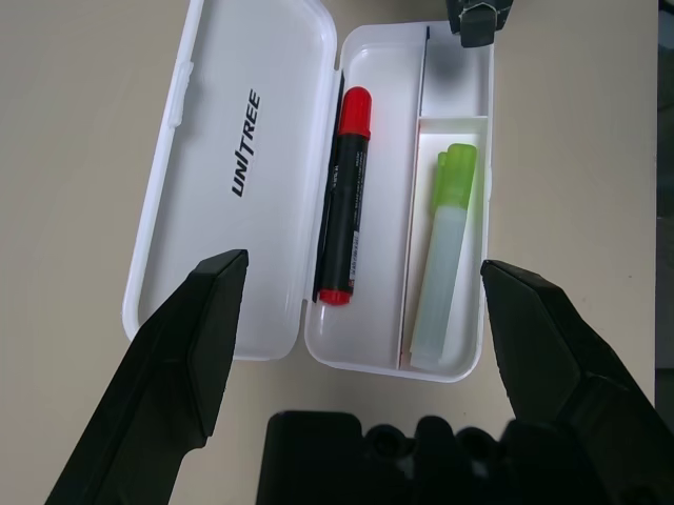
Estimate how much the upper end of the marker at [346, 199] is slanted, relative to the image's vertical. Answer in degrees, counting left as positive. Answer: -7
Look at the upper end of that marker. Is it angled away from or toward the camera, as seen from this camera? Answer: Away
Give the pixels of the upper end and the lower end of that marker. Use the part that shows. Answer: [359, 87] and [333, 305]
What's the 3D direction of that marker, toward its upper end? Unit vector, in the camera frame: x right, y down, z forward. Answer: x=0.12, y=-0.97, z=0.23
